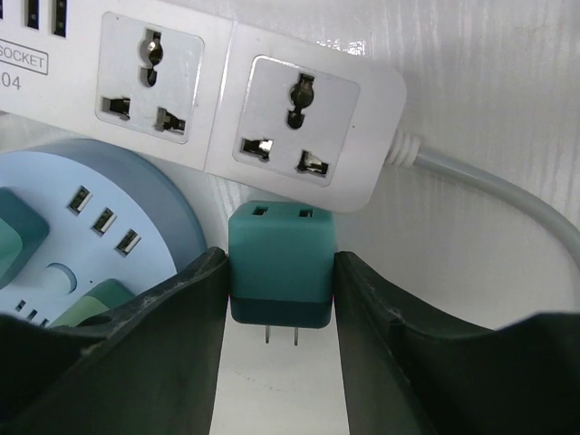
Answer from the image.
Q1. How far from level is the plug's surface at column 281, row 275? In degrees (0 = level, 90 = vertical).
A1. 6 degrees

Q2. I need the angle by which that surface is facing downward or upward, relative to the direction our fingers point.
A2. 36 degrees up

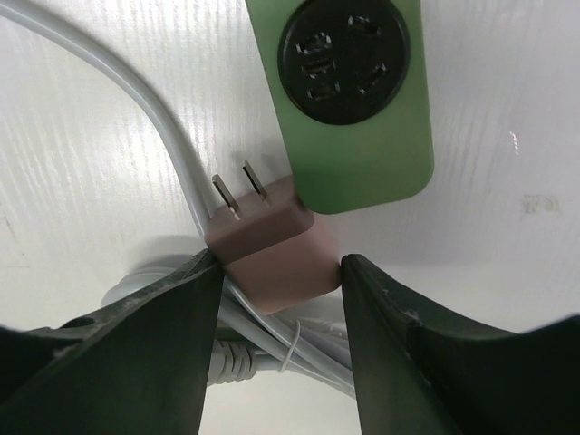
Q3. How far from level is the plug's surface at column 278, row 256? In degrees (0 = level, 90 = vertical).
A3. 2 degrees

